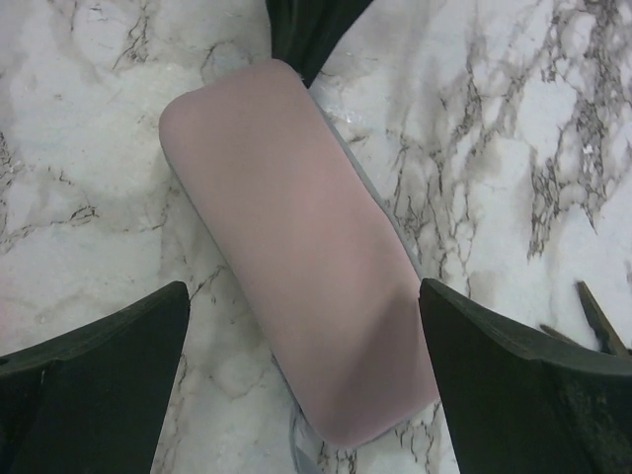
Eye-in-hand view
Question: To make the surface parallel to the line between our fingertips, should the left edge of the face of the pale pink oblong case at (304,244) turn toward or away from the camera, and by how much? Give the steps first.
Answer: Normal (right, down, forward): [0.08, -0.13, -0.99]
Line between the fingertips: [1.00, -0.01, -0.01]
Result: Turn it away from the camera by 5 deg.

